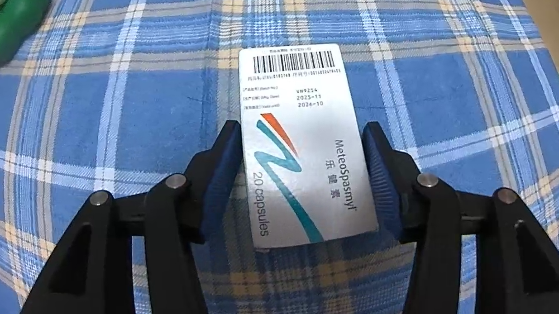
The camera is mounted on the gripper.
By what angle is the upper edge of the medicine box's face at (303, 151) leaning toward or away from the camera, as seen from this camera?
13° away
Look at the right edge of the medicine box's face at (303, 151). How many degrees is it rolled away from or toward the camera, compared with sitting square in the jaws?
4° away
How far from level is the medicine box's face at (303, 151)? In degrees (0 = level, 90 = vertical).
3°
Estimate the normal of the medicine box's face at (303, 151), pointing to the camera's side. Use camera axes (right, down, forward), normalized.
(-0.01, -0.20, -0.98)
